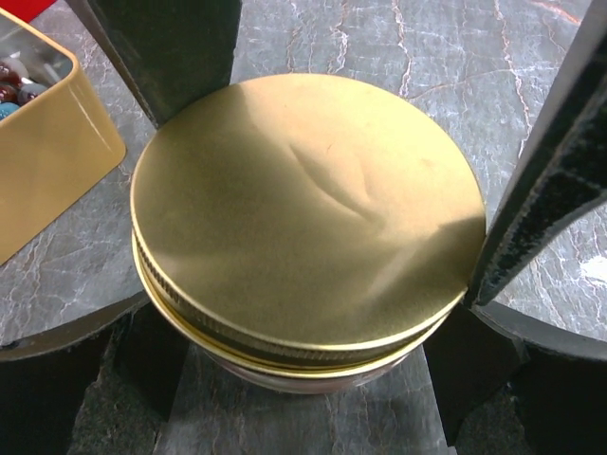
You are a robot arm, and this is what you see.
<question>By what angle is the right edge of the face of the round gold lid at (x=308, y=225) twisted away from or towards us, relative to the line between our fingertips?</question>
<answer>4 deg away</answer>
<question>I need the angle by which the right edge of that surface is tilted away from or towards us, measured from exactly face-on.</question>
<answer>4 deg away</answer>
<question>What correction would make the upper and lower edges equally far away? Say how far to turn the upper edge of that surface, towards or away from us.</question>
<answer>turn it 29 deg towards us</answer>
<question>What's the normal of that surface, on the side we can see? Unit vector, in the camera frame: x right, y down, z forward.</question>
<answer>x=0.05, y=-0.49, z=-0.87</answer>
